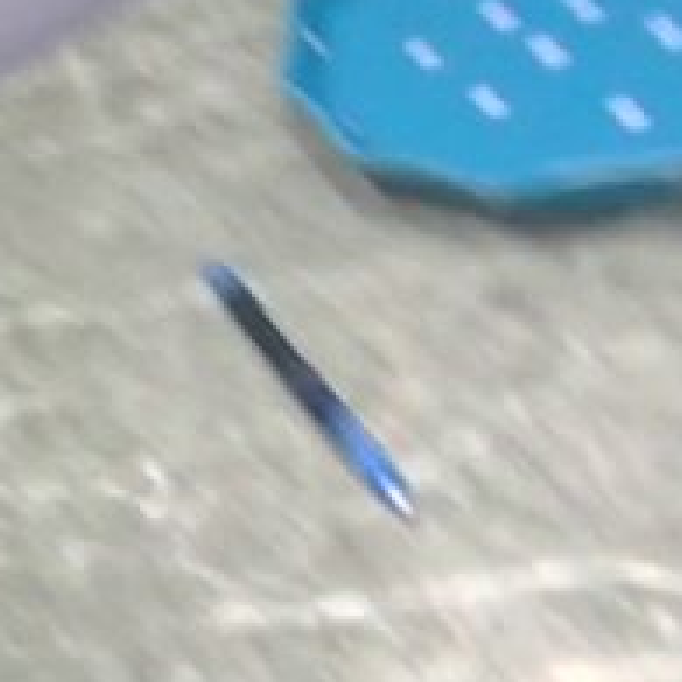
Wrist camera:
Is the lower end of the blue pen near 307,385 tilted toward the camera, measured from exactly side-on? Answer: yes
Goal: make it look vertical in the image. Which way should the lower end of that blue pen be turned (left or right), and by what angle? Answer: turn it 40° left
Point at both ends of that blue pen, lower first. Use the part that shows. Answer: 413,514 and 207,265
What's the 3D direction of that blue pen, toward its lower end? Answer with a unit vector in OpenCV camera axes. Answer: x=0.49, y=0.61, z=-0.62
